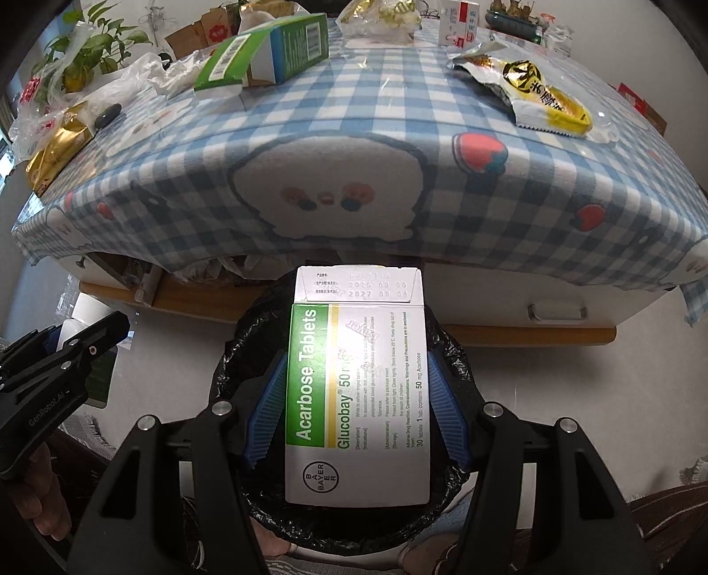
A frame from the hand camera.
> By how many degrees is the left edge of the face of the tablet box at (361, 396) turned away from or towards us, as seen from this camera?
2° towards us
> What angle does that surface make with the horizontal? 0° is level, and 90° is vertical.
5°
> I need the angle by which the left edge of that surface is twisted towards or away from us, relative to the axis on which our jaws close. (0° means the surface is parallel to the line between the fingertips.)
2° towards us
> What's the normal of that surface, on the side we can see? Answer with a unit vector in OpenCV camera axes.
x=0.01, y=-0.42, z=-0.91
